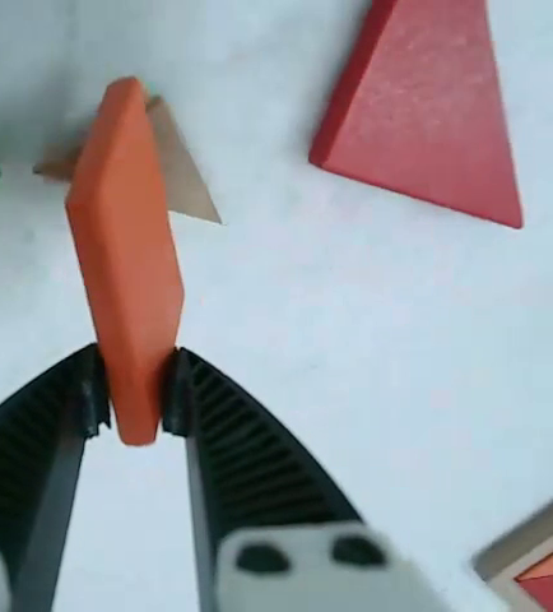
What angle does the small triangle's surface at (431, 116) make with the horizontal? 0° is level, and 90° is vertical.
2 deg

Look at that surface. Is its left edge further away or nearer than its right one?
Nearer

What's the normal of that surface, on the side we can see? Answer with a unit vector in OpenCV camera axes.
[0.36, 0.37, -0.86]

